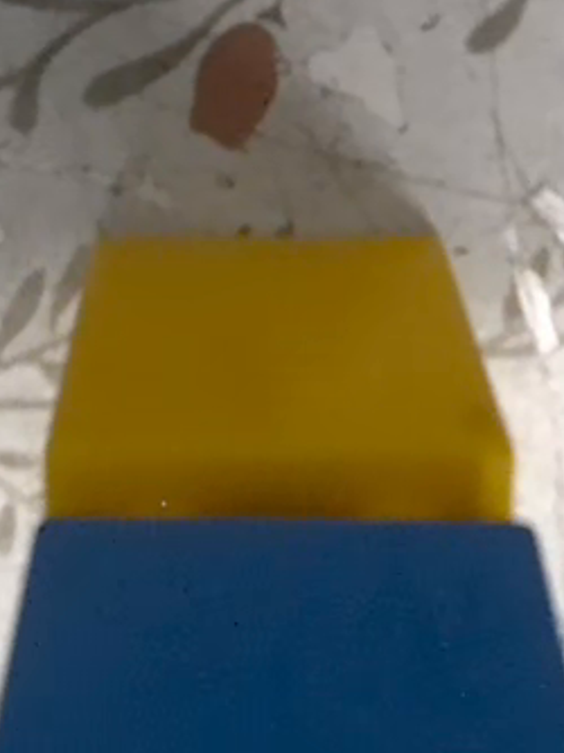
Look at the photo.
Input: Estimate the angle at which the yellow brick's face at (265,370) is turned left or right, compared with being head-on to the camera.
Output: left by 4°
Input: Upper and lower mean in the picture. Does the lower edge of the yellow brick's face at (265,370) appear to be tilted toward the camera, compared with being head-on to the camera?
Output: yes
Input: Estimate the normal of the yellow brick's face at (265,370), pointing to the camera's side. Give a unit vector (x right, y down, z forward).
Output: (-0.03, -0.88, -0.48)
